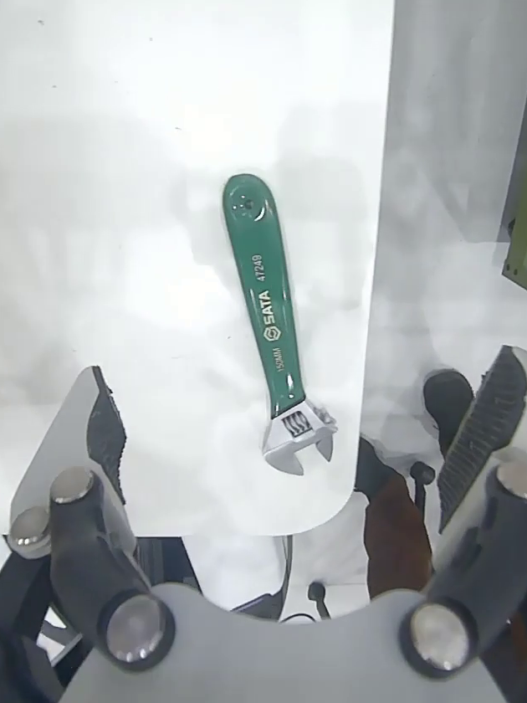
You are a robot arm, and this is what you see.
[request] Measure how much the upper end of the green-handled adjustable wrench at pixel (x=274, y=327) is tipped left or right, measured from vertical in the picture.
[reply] Left by 12 degrees
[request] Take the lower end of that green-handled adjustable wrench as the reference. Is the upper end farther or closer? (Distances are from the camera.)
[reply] Closer
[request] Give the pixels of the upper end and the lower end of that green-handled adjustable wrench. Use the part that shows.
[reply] (x=242, y=174) and (x=304, y=473)
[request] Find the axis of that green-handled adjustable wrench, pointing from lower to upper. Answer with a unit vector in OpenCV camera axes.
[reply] x=-0.20, y=-0.86, z=-0.47
